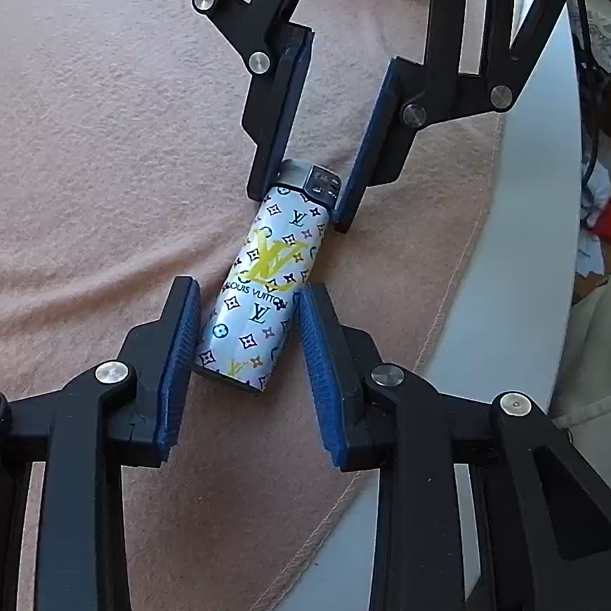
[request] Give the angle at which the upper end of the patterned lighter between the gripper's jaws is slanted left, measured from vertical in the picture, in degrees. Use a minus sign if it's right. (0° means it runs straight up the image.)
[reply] -23
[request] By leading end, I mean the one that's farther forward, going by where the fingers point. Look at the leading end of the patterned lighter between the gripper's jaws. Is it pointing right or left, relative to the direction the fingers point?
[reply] Right
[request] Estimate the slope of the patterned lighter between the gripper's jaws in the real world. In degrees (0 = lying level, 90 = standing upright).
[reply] 3 degrees
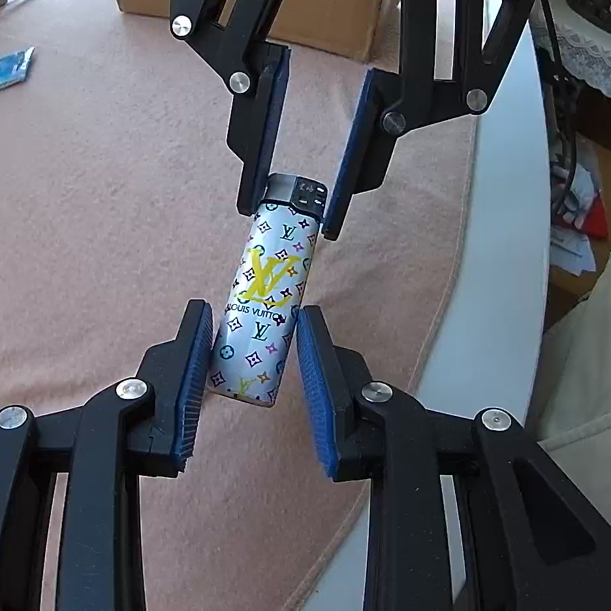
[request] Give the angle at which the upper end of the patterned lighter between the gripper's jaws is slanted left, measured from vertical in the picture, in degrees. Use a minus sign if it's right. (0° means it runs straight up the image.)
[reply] -15
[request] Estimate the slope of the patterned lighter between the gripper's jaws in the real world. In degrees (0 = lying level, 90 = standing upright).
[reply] 16 degrees
